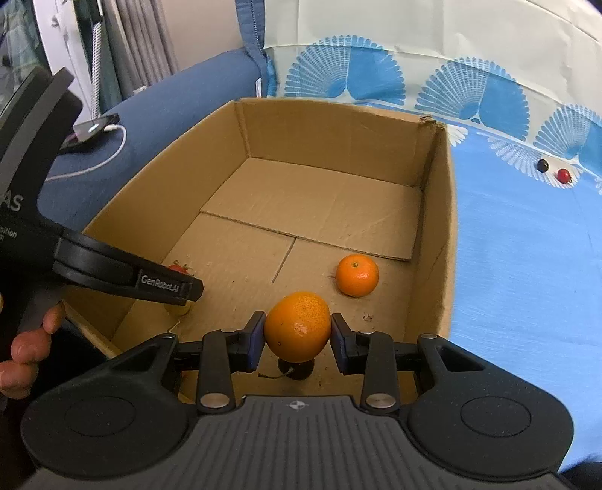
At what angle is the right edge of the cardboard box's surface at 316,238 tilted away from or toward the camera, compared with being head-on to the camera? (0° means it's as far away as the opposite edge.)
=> Toward by 3 deg
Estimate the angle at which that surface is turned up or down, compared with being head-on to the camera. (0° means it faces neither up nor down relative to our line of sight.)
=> Up by 41 deg
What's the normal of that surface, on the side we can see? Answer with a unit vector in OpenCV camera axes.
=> (-0.09, -0.64, -0.77)
